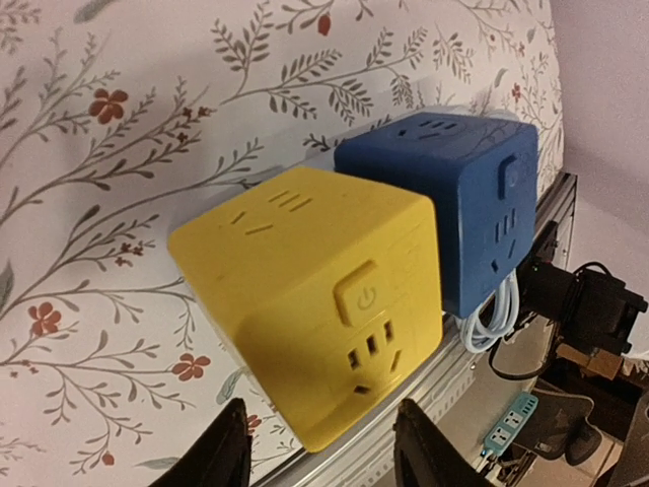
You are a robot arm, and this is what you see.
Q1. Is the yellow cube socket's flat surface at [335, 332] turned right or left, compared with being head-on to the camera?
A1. right

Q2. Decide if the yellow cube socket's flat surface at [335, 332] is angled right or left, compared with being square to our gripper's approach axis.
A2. right

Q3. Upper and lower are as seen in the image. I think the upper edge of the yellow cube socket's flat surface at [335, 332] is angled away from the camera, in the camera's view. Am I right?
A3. no

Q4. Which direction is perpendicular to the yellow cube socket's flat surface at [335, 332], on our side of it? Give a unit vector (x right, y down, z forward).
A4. (0.57, 0.28, -0.77)

